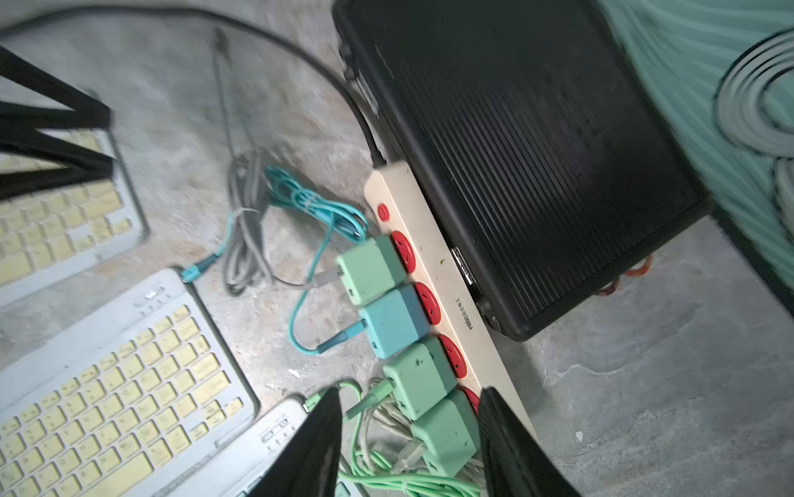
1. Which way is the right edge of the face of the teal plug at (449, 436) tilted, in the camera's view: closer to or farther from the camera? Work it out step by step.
Normal (right, down, forward): x=0.38, y=-0.25, z=-0.89
Result: Farther from the camera
